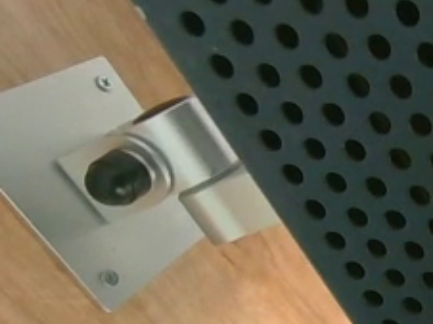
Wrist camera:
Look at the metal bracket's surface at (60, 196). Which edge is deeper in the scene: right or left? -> The right edge
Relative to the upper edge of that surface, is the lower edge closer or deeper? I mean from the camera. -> Closer
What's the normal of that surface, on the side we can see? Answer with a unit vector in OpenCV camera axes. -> x=0.69, y=-0.34, z=-0.64
